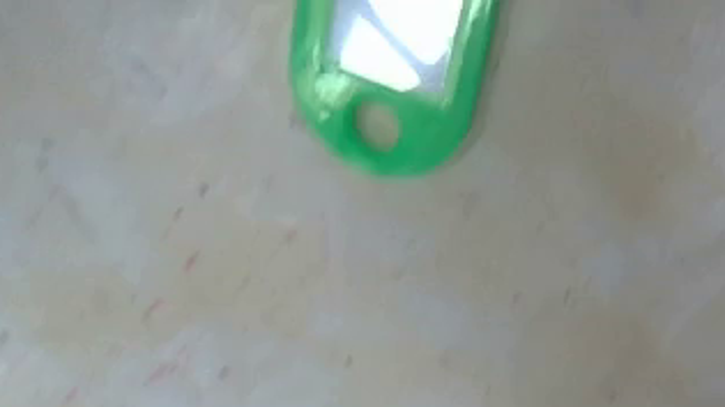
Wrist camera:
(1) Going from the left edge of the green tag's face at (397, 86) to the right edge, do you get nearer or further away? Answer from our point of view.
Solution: Nearer
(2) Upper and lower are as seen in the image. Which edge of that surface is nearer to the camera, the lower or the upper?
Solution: Upper
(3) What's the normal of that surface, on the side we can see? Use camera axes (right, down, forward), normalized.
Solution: [-0.20, 0.37, -0.91]
